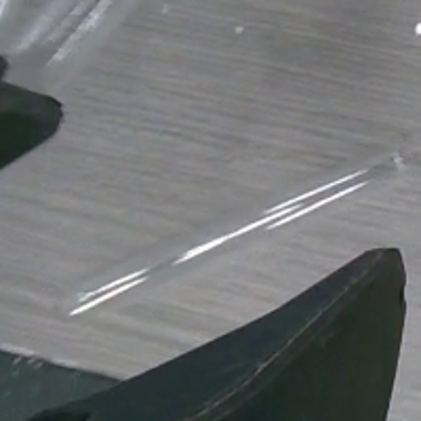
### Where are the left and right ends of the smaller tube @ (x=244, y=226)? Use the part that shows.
(x=60, y=309) and (x=404, y=155)

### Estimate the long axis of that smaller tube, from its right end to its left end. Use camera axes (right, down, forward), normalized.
x=-0.77, y=0.38, z=0.51

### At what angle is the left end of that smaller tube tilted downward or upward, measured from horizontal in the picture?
24° down

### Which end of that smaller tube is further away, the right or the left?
Left

